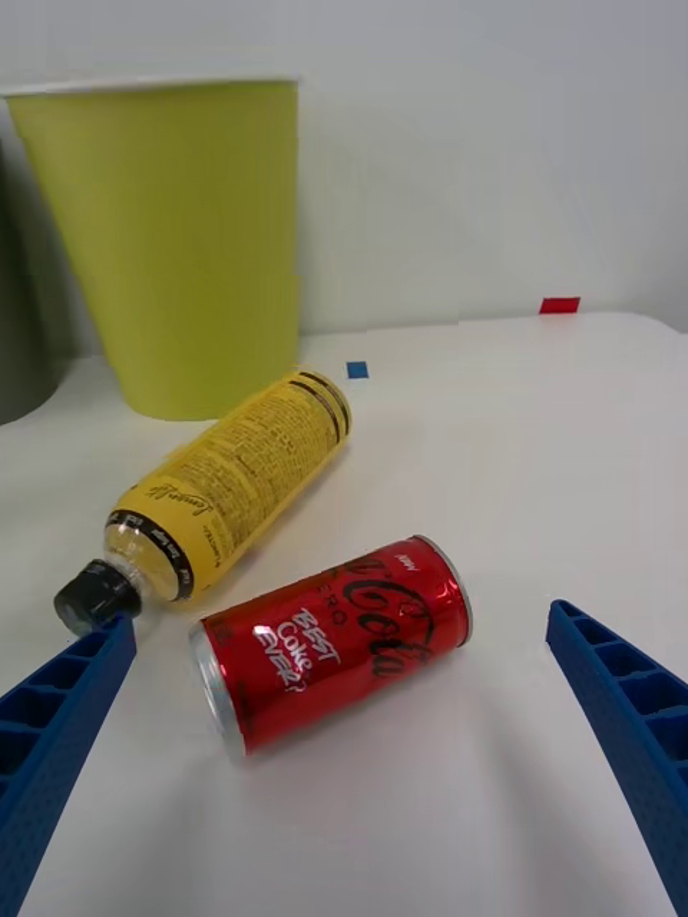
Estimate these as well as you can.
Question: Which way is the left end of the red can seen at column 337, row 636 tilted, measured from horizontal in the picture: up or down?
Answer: Down.

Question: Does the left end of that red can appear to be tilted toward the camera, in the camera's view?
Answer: Yep.

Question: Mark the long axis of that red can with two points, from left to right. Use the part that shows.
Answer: column 209, row 701 and column 457, row 575

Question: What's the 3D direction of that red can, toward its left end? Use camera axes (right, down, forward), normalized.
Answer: [-0.87, 0.33, -0.38]

